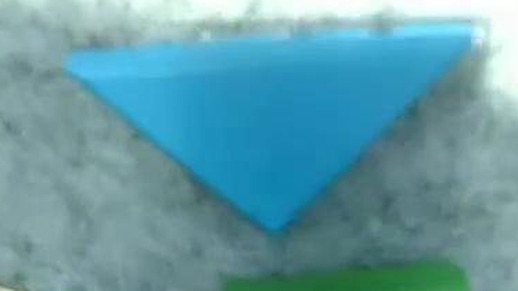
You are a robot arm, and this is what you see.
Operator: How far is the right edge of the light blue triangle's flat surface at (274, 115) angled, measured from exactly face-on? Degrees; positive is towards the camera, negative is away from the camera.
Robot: 1
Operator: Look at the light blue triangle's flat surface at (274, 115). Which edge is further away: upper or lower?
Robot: Lower.
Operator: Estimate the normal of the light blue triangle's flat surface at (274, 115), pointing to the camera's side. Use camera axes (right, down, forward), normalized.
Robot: x=-0.03, y=0.31, z=-0.95
